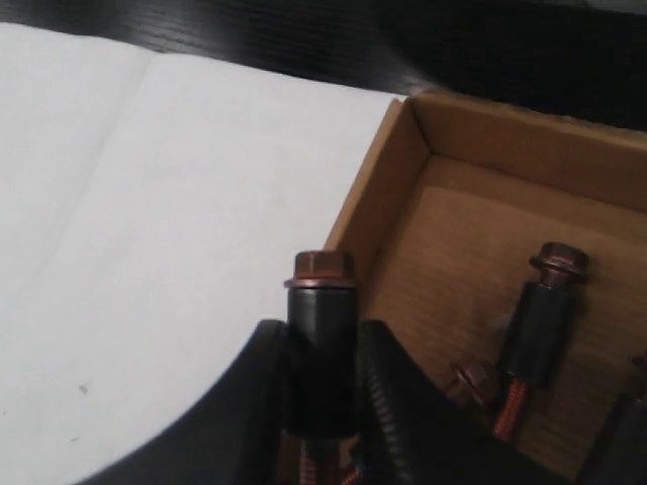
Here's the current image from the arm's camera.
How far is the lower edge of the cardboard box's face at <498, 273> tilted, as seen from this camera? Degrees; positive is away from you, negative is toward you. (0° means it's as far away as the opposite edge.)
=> -15
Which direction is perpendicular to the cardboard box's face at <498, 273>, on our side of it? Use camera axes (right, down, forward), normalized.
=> (-0.28, -0.31, -0.91)
